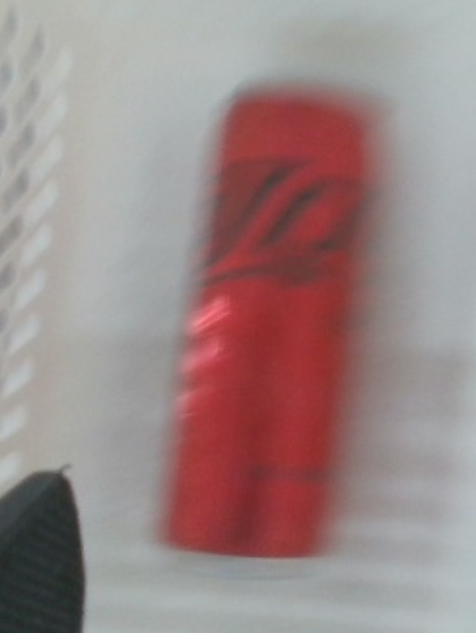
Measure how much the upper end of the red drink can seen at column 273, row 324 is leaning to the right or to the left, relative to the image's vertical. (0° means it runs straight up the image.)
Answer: 7° right
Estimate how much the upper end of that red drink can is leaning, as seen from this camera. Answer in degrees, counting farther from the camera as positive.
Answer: 2
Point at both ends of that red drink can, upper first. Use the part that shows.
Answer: column 302, row 96 and column 244, row 556
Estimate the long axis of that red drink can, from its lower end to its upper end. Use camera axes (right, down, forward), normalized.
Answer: (0.13, -0.99, 0.04)
